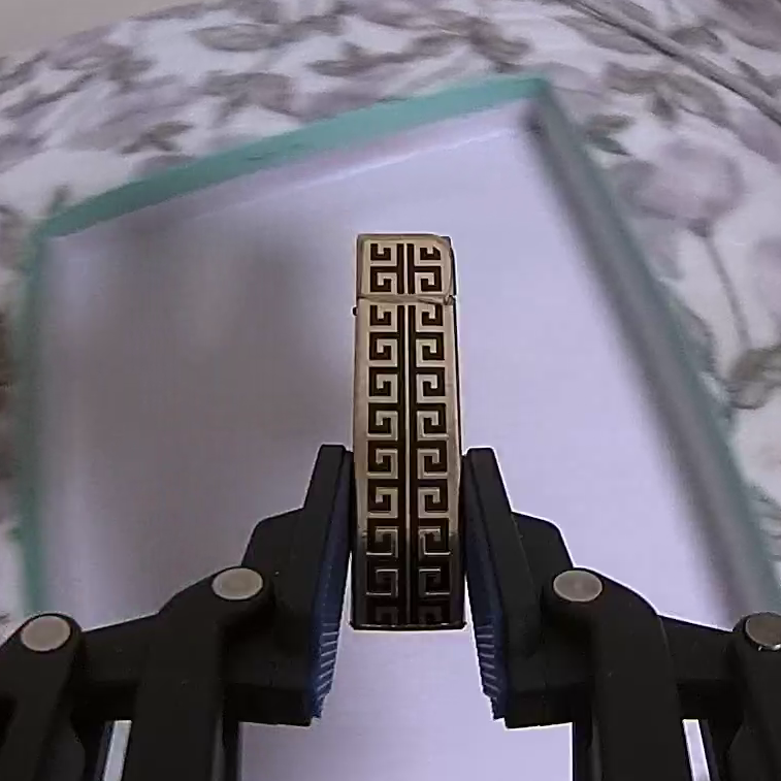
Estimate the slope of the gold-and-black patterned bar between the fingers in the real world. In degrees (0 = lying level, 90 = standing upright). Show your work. Ends: upper column 406, row 234; lower column 407, row 629
Axis, lower to upper (right, down, forward): (0.01, -0.94, 0.33)
Up: (-0.13, -0.35, -0.93)
Result: 2 degrees
